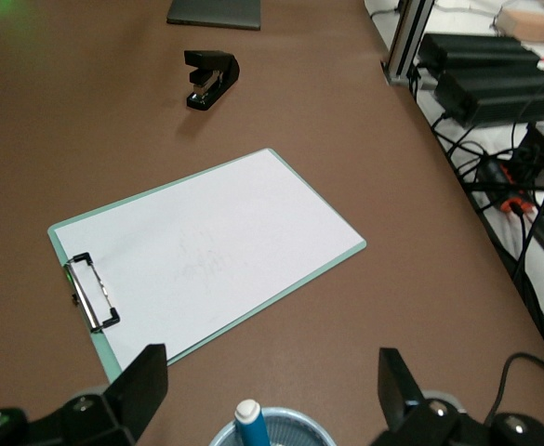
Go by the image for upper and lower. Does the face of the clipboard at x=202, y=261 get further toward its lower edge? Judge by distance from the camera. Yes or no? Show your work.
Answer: Normal (right, down, forward): [0.07, -0.66, -0.75]
Result: No
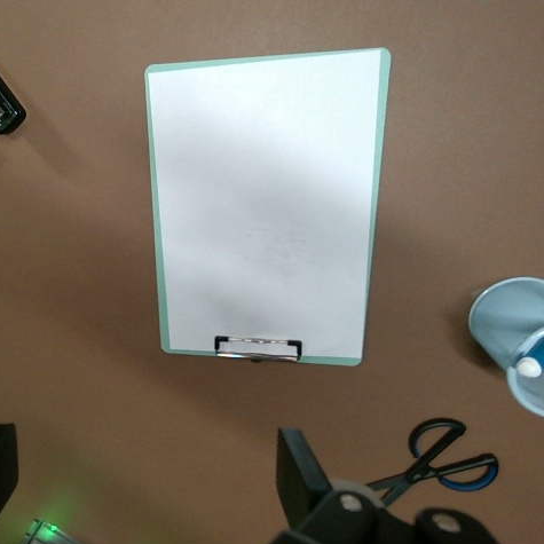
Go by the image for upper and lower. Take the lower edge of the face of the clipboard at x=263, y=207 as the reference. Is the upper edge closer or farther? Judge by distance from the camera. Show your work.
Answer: Normal (right, down, forward): [-0.04, 0.29, -0.96]
Result: Closer
